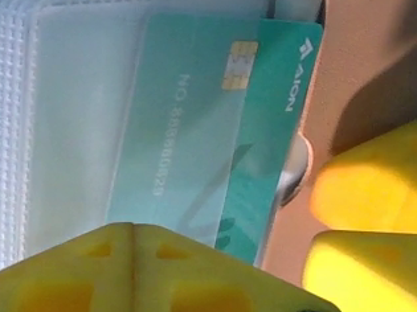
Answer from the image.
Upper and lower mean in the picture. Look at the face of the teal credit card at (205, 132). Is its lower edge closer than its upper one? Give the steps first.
Normal (right, down, forward): x=0.65, y=0.42, z=-0.63
Result: no
